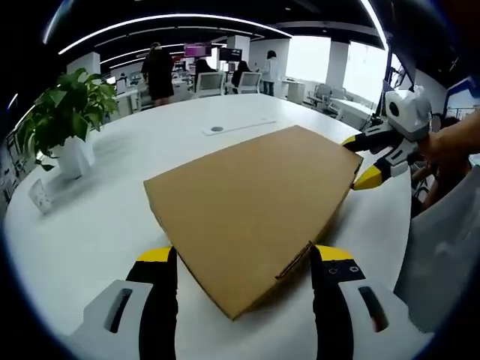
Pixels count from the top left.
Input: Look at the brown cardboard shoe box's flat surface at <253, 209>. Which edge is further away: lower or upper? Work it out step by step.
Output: Normal (right, down, forward): x=0.06, y=-0.75, z=-0.66
Result: upper
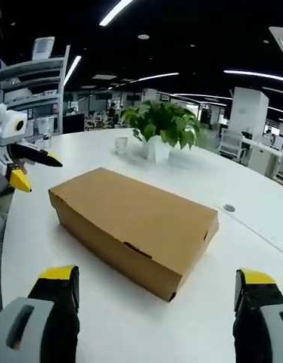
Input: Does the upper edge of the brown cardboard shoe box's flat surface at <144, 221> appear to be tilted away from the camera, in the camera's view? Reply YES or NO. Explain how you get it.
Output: Normal (right, down, forward): x=0.06, y=-0.90, z=-0.43
Result: YES
